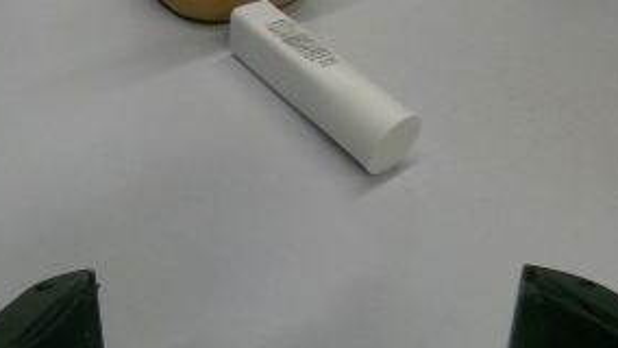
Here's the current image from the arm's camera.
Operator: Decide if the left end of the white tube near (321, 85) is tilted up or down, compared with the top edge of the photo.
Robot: up
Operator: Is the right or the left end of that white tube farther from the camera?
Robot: left
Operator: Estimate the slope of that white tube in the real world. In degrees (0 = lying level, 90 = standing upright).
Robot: 2°
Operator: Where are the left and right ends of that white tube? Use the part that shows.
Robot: (232, 15) and (405, 153)
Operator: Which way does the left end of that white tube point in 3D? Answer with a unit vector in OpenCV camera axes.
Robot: (-0.65, -0.60, 0.47)
